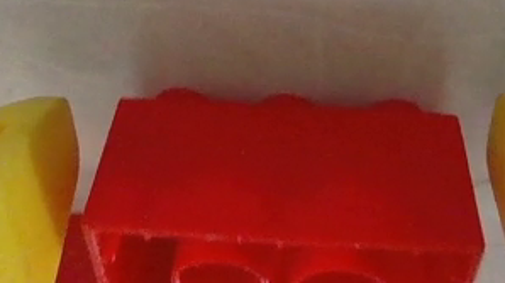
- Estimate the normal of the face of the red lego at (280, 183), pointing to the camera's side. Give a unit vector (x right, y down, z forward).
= (-0.02, -0.56, -0.83)
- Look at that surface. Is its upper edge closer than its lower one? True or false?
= false
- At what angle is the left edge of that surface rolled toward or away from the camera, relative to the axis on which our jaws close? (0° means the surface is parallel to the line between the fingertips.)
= 1° toward
